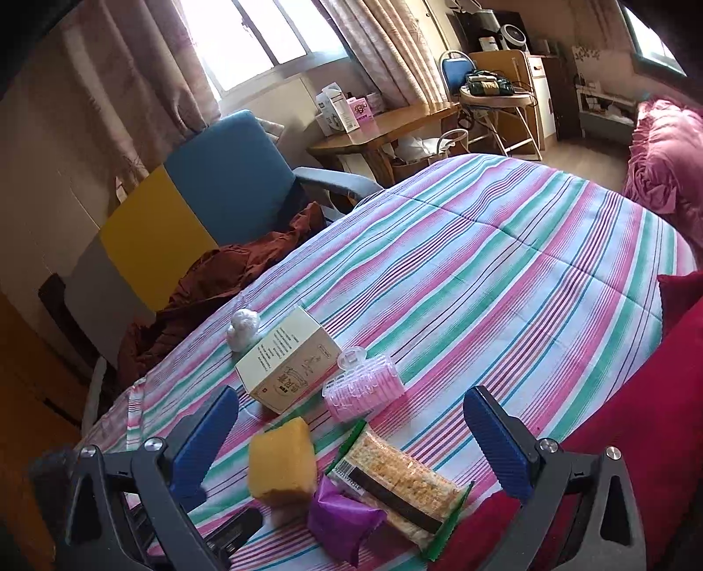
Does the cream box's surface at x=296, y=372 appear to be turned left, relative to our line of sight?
no
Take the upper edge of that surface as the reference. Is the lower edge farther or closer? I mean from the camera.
farther
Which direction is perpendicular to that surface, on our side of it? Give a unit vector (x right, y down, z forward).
[0.55, 0.29, -0.78]
